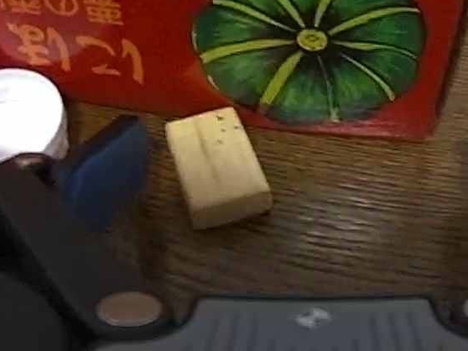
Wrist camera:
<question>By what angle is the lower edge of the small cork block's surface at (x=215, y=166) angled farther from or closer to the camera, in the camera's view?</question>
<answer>closer by 35°</answer>
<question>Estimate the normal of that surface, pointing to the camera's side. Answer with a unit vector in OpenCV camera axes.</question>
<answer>x=-0.04, y=-0.57, z=-0.82</answer>
